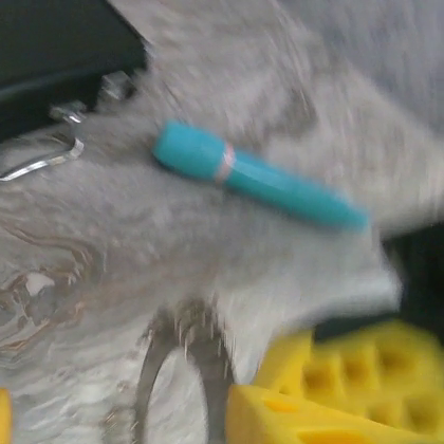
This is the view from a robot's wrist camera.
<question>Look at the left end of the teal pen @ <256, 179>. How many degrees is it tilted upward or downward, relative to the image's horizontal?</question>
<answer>24 degrees up.</answer>
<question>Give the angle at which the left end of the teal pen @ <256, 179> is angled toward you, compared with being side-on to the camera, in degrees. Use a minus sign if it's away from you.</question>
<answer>26</answer>
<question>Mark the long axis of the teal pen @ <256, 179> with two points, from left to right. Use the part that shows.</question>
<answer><158, 136> and <366, 227></answer>
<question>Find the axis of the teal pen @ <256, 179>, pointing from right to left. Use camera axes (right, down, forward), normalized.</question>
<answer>(-0.85, -0.36, -0.39)</answer>
